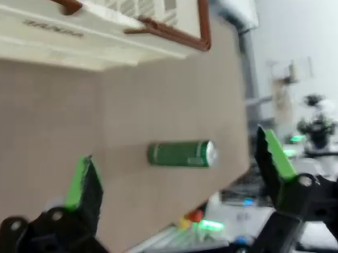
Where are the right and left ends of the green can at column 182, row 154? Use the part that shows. column 217, row 154 and column 147, row 154
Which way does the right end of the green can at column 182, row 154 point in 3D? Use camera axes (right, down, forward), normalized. (0.79, -0.06, -0.61)
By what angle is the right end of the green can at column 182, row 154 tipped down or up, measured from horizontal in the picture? 0°
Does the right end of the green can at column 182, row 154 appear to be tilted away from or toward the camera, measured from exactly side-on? toward the camera
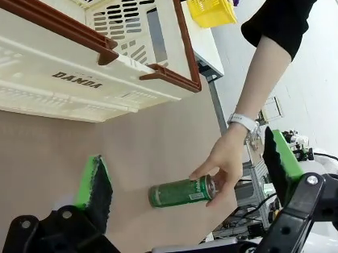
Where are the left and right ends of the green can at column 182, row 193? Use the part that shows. column 149, row 198 and column 215, row 186
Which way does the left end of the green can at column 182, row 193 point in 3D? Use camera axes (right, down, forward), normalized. (-0.81, 0.28, 0.52)
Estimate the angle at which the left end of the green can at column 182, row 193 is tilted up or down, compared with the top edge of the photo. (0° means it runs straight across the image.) down by 11°
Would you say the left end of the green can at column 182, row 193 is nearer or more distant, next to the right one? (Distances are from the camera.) more distant
